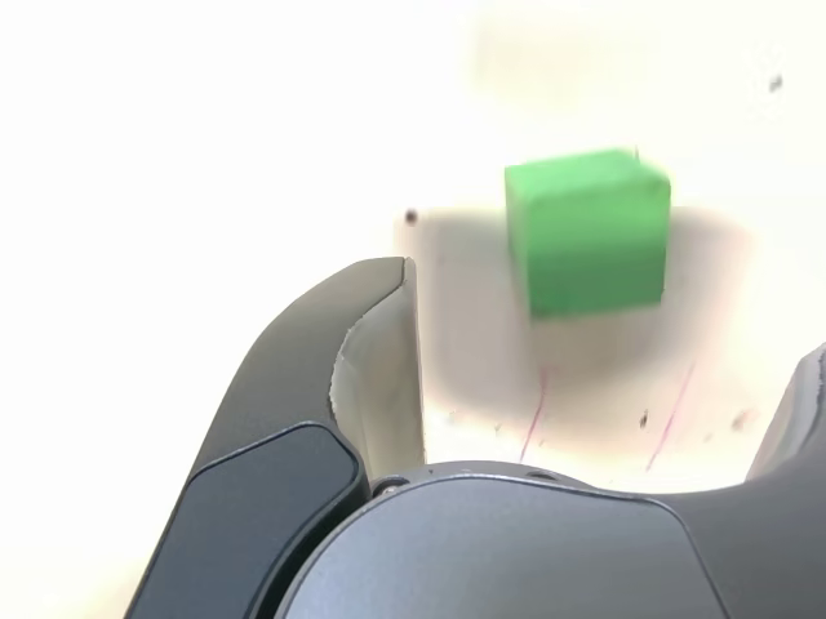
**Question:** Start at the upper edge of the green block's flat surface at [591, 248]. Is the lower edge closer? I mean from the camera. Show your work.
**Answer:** Normal (right, down, forward): (0.01, 0.47, -0.88)
Result: nope

